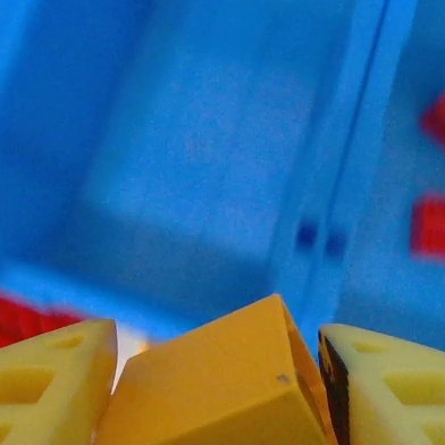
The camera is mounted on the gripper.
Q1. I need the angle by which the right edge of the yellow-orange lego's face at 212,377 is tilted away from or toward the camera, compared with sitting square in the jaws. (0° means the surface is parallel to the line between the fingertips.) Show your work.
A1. Normal (right, down, forward): (-0.38, -0.87, -0.31)
Line between the fingertips: (1.00, -0.01, 0.01)
Result: toward the camera by 22 degrees

